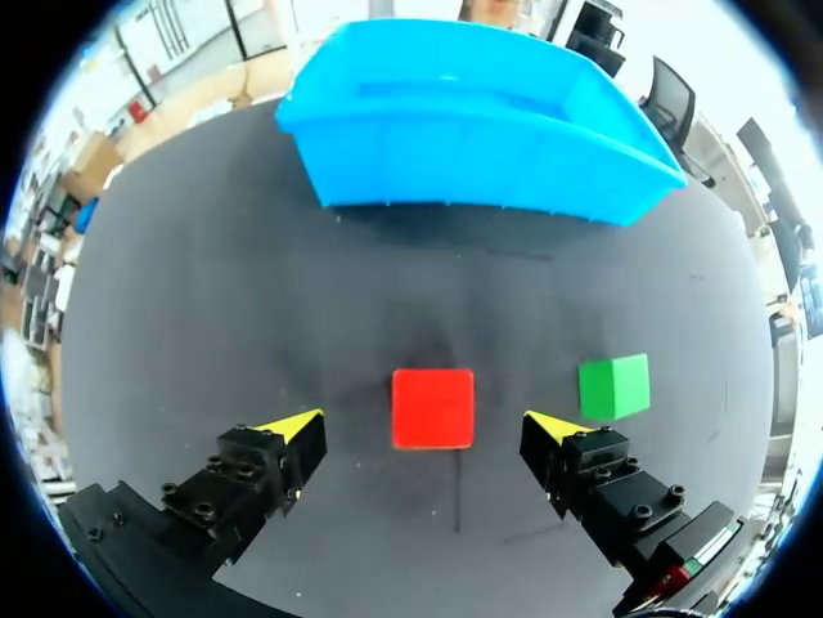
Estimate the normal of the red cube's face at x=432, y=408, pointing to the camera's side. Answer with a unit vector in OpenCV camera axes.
[0.02, -0.27, -0.96]

